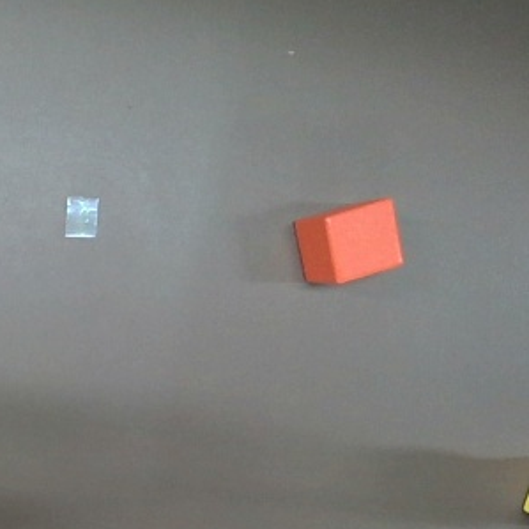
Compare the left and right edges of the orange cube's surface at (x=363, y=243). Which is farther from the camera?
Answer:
right
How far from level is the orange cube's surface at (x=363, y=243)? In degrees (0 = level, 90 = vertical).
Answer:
2 degrees
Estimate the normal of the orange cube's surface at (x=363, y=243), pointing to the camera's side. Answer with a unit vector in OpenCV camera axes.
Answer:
(0.42, 0.03, -0.91)
